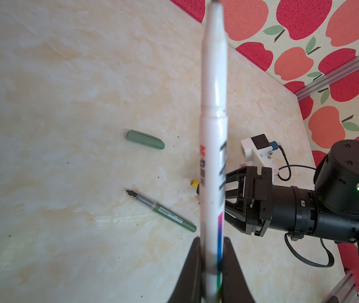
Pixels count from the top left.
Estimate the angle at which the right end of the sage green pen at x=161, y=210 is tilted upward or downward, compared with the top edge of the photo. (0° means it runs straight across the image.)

30° downward.

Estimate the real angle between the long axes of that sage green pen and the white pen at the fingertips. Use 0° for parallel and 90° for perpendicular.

50°.

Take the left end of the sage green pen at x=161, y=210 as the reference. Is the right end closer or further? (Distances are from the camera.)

Further.

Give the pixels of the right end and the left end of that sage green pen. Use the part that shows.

x=196, y=230 and x=126, y=190

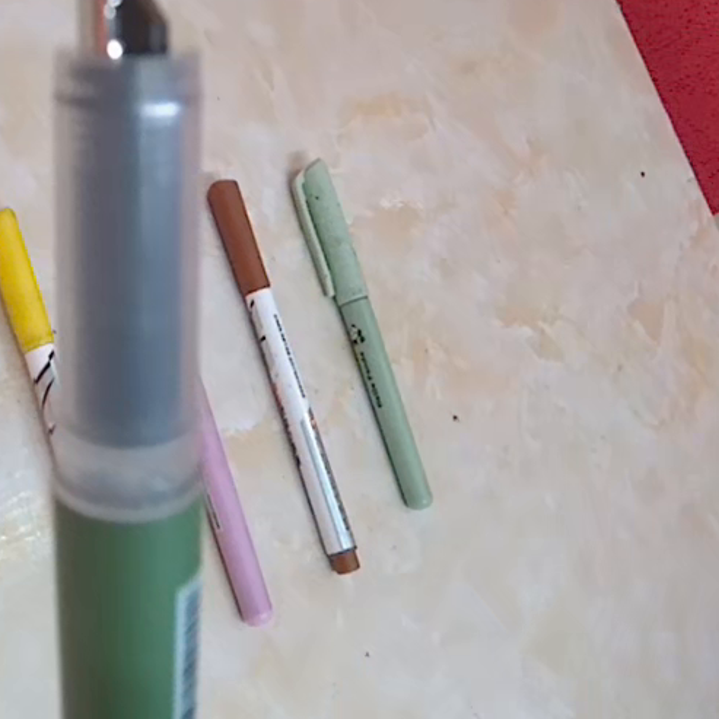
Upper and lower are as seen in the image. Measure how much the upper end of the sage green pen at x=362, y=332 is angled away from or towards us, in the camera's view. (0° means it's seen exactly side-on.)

2° away from us.

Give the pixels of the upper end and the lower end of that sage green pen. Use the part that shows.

x=302, y=164 and x=424, y=508

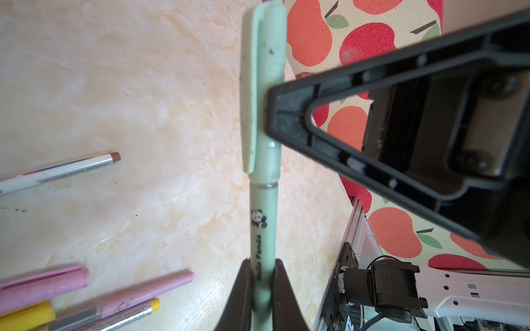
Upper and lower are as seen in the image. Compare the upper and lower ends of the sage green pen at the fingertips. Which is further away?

The lower end.

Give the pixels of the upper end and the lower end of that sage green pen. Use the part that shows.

x=256, y=0 and x=263, y=330

